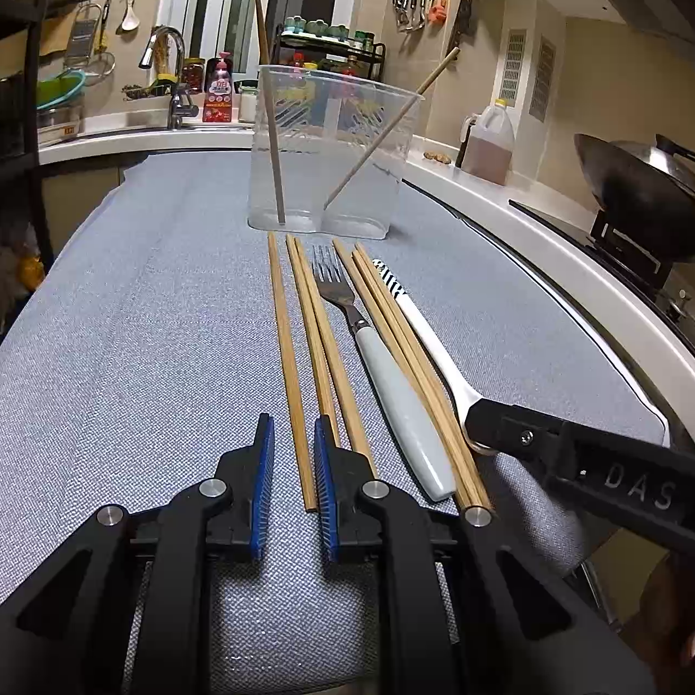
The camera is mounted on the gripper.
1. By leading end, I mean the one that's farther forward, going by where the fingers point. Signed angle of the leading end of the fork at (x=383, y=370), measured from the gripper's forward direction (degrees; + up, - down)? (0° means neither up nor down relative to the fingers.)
22
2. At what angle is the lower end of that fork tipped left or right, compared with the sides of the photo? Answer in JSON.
{"direction": "right", "degrees": 29}
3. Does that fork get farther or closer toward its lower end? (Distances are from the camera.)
Closer
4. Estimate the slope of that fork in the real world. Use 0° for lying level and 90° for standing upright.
3°
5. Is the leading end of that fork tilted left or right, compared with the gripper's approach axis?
Left
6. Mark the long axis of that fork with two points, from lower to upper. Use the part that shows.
(x=447, y=496) and (x=312, y=248)
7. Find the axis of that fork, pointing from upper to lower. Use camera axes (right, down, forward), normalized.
x=0.30, y=0.61, z=-0.73
